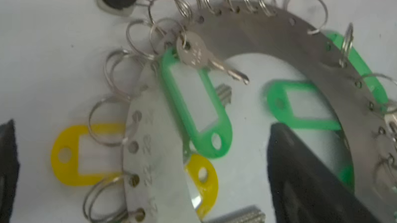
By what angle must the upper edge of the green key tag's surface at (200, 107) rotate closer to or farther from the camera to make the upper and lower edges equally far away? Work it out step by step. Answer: Normal (right, down, forward): (0.38, -0.16, -0.91)
Result: turn it closer to the camera by 10°
